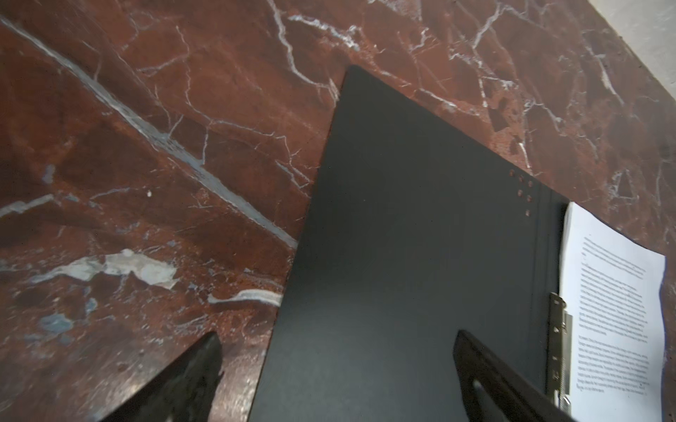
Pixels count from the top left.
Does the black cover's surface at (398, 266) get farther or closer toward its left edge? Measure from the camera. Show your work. Normal (right, down, forward): [0.37, -0.12, -0.92]
Result: closer
